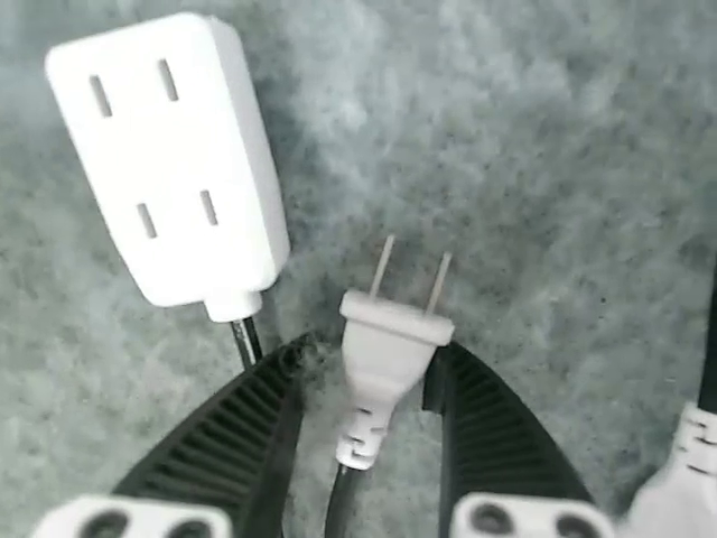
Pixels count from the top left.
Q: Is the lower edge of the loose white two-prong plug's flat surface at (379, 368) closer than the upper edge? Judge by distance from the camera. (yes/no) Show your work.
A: Normal (right, down, forward): x=-0.07, y=0.12, z=-0.99
Result: no
